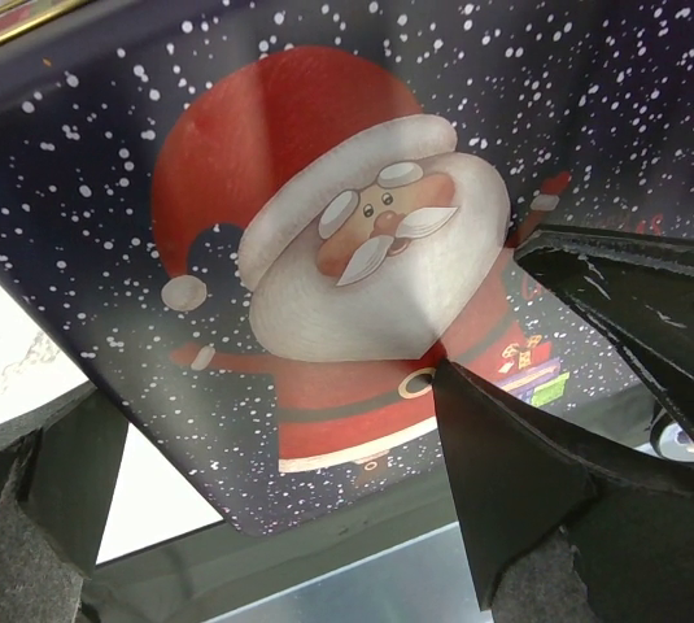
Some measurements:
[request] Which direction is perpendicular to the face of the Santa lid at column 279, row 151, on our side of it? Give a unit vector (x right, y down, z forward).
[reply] (0.40, 0.61, -0.68)
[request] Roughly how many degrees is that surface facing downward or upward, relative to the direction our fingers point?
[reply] upward by 10°
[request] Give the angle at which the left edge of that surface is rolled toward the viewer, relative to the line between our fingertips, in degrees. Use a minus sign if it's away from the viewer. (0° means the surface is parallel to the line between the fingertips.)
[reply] 19
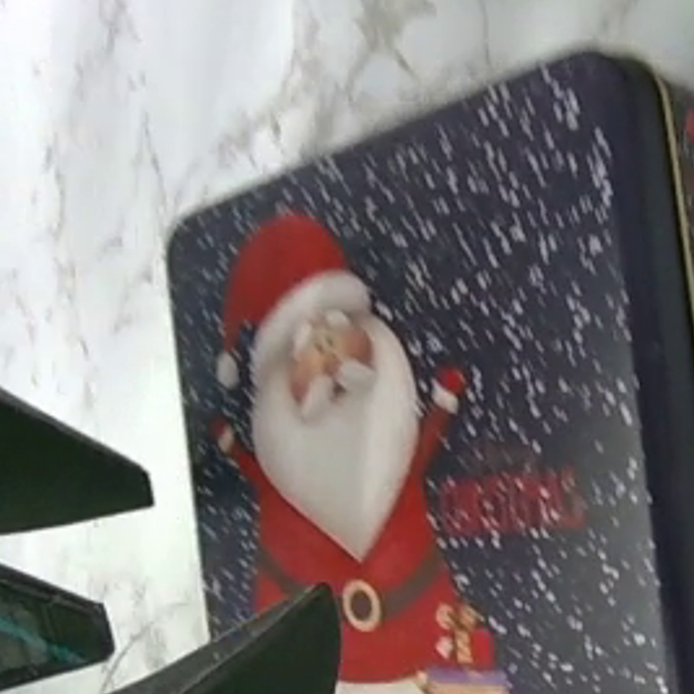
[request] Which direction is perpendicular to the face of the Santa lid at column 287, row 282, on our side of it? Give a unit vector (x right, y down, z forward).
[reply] (-0.78, -0.02, -0.62)
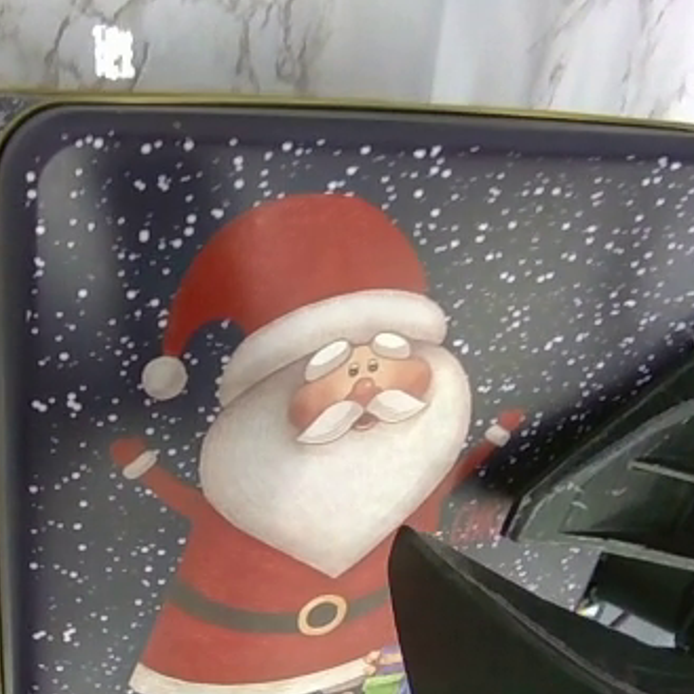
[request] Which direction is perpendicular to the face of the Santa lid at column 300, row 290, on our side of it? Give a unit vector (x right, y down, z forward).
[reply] (0.53, 0.37, -0.76)
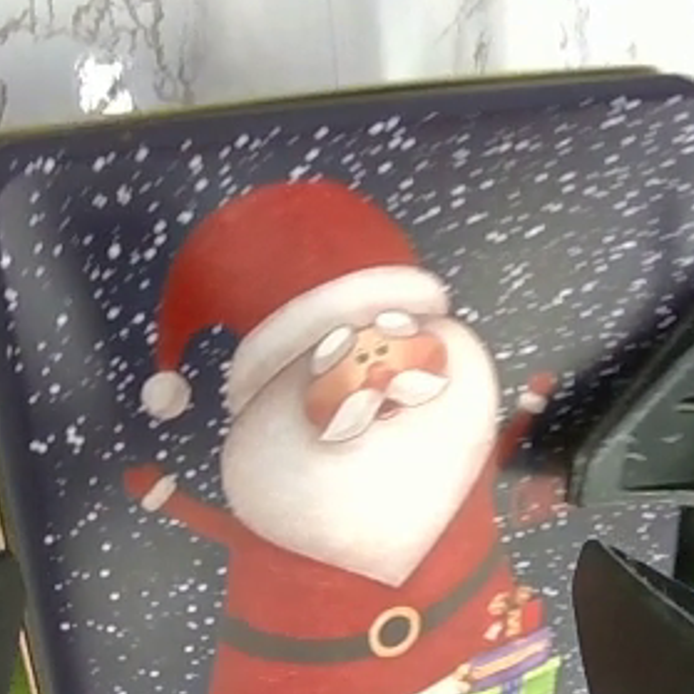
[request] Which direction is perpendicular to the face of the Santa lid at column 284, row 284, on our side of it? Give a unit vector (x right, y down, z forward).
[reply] (0.53, 0.20, -0.82)
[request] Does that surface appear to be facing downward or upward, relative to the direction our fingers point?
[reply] upward
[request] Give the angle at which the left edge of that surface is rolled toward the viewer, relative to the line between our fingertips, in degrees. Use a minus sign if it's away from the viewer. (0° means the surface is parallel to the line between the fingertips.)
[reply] 30
